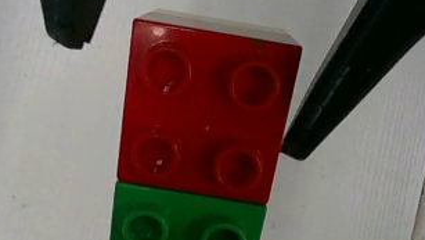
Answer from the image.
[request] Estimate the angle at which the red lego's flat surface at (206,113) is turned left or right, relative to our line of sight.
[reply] 1° left
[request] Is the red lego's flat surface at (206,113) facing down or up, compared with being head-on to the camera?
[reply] down
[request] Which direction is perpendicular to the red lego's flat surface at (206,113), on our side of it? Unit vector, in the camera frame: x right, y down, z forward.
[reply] (-0.01, 0.16, -0.99)
